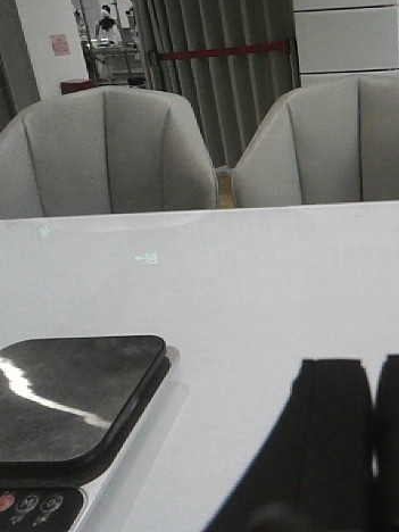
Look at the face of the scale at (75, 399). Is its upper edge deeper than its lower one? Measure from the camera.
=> Yes.
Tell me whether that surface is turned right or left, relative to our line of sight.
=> Left.
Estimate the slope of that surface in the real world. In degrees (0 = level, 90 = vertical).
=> 1 degree.
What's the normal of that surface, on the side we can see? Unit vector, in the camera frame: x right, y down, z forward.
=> (-0.17, -0.91, -0.38)
